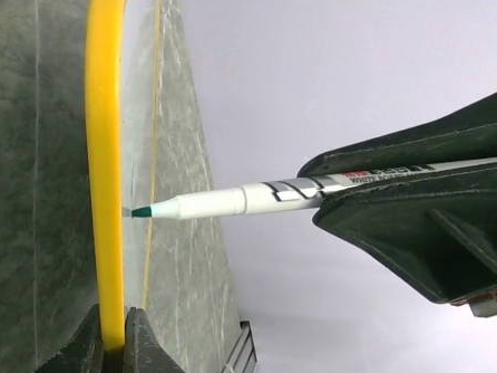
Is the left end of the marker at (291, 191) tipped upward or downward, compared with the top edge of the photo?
Downward.
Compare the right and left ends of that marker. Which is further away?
The right end.
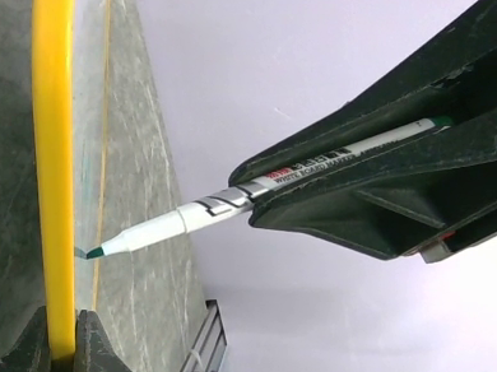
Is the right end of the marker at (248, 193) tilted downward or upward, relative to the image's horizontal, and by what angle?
22 degrees upward.
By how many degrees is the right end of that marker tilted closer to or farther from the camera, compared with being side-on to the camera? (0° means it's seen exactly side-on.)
19 degrees farther from the camera.
